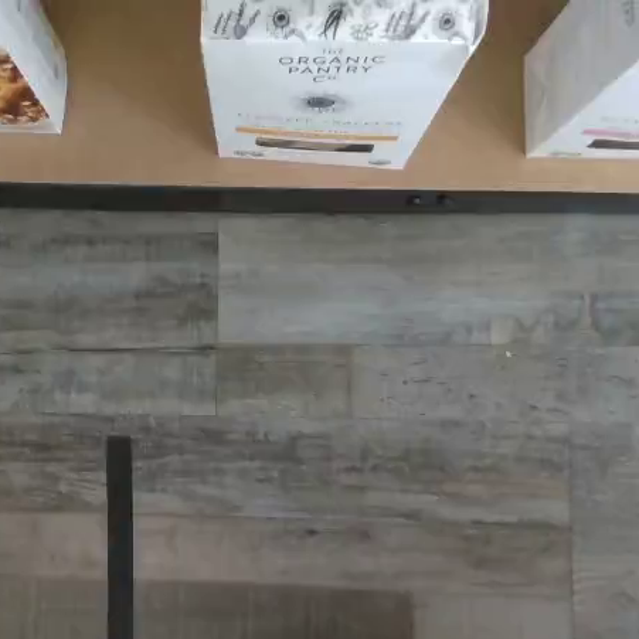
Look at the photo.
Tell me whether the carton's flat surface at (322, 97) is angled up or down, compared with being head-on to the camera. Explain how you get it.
Normal (right, down, forward): x=-0.05, y=0.99, z=-0.13
Result: Down.

